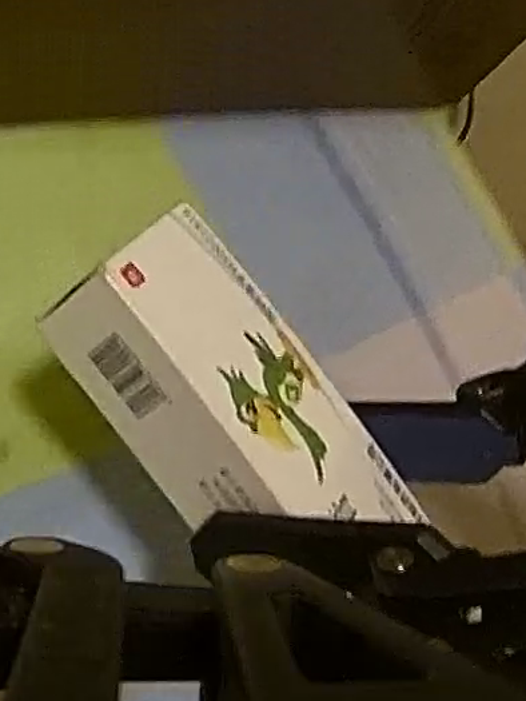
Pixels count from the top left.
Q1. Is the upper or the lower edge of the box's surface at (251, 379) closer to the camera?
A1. The lower edge

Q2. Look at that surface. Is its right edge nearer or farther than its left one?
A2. Farther

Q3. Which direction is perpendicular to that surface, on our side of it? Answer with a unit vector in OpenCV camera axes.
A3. (0.65, -0.43, -0.63)

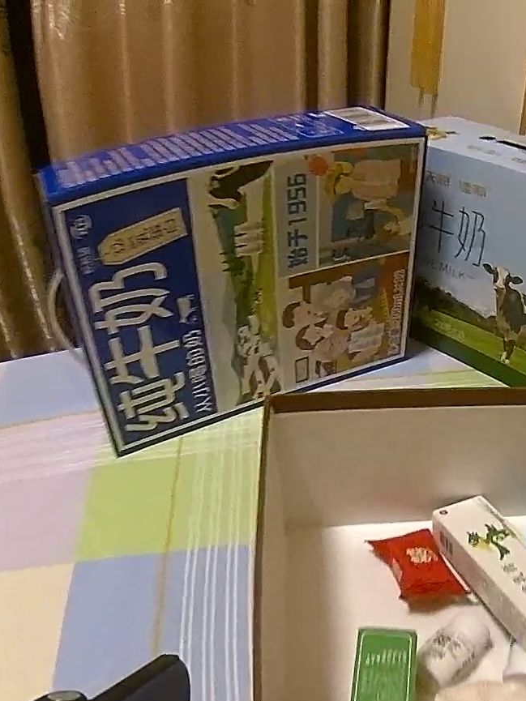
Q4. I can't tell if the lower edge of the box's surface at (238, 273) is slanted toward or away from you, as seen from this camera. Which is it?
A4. Away from me

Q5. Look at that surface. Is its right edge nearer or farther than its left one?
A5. Farther

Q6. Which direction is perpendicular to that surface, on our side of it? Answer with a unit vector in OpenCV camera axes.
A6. (0.38, 0.49, -0.79)

